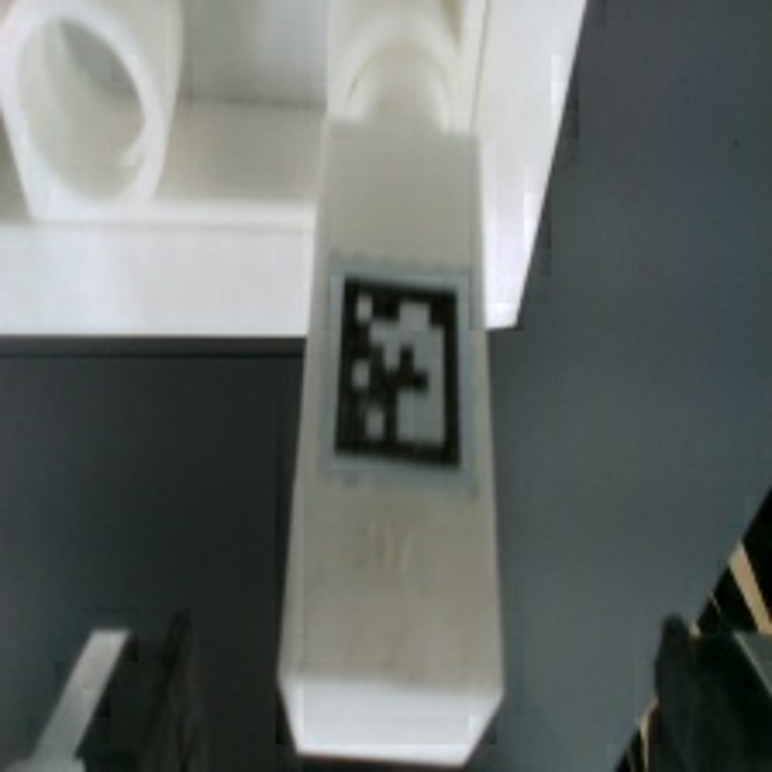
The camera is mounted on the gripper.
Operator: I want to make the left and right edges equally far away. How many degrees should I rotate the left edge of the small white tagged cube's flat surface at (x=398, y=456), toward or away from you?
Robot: turn it 6° away from me
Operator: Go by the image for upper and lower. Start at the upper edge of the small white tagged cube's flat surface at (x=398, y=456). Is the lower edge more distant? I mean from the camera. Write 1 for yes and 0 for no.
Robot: 0
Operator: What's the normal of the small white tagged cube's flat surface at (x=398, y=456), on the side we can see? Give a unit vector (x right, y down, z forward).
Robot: (0.07, -0.48, -0.87)
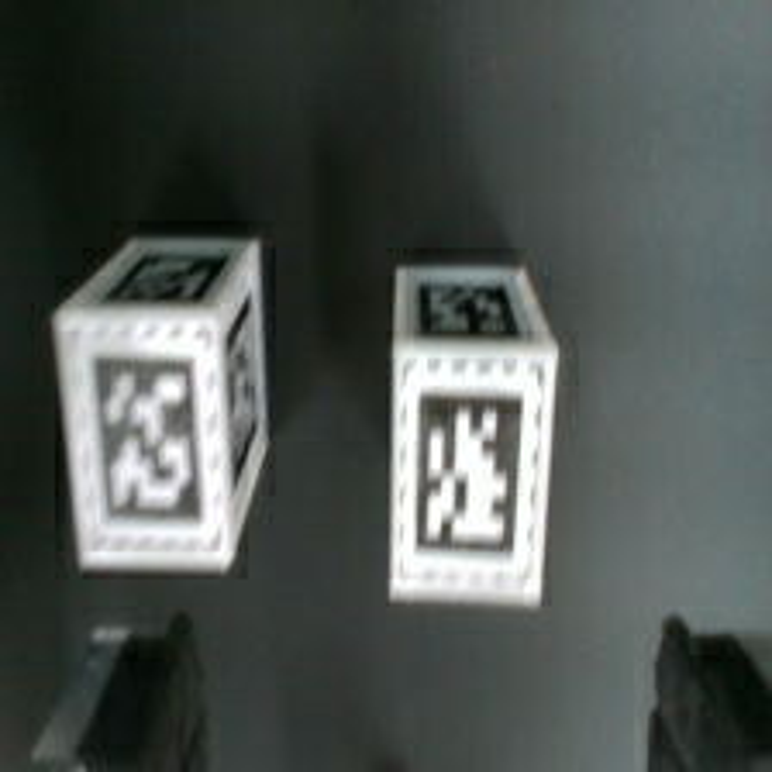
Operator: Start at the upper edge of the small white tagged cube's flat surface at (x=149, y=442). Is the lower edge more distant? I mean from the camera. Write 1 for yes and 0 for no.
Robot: 1
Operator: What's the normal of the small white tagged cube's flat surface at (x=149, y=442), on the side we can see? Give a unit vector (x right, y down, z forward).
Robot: (-0.02, 0.34, -0.94)
